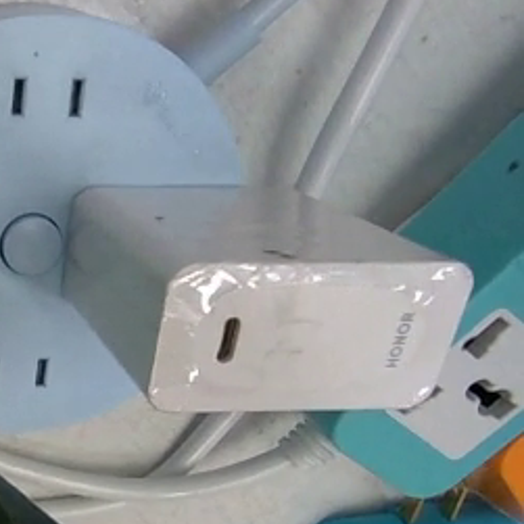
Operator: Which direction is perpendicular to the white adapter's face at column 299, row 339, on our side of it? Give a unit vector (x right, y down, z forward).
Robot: [0.45, 0.33, -0.83]
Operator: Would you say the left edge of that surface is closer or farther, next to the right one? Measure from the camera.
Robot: closer
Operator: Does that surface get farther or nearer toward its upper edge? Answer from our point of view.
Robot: nearer
